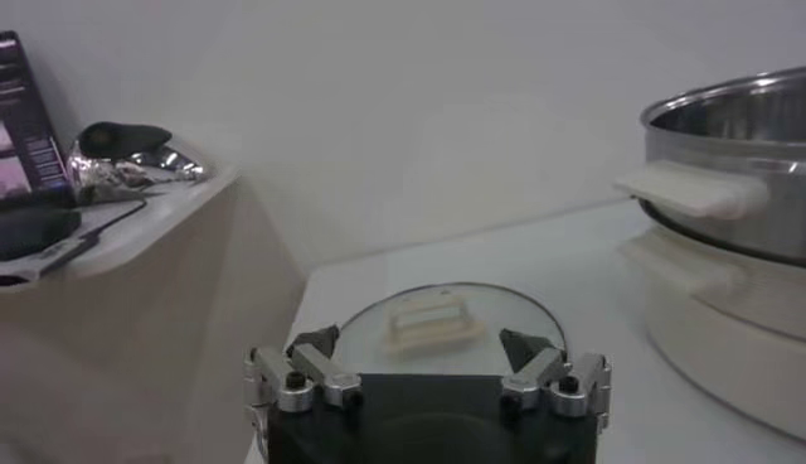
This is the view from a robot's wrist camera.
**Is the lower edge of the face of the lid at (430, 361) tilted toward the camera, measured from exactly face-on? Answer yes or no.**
yes

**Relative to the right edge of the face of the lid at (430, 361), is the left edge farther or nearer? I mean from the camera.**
farther

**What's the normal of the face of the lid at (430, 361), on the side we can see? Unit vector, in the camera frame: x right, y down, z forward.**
x=-0.20, y=-0.89, z=-0.41

